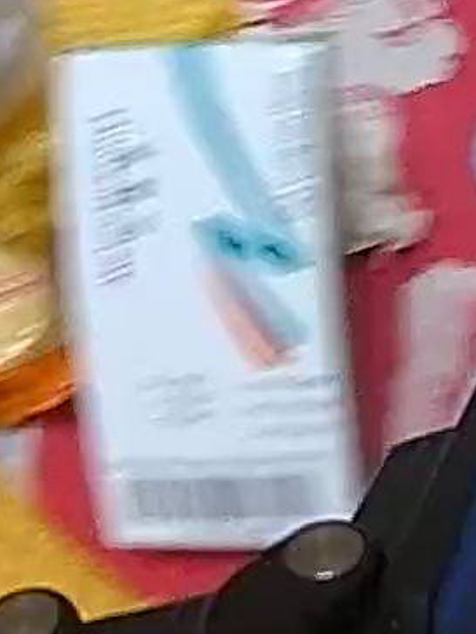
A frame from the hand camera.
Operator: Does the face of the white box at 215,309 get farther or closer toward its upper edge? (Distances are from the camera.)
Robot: Closer
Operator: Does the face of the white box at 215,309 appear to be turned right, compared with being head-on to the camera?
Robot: Nope
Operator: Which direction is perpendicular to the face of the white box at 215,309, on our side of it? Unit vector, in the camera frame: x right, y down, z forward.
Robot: (-0.24, 0.16, -0.96)
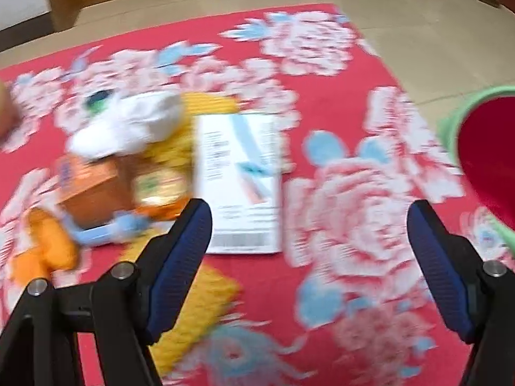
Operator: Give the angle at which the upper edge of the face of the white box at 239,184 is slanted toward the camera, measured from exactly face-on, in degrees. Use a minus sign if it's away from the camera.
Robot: 6
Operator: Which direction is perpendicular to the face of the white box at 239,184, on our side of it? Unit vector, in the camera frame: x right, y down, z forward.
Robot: (-0.04, 0.14, -0.99)
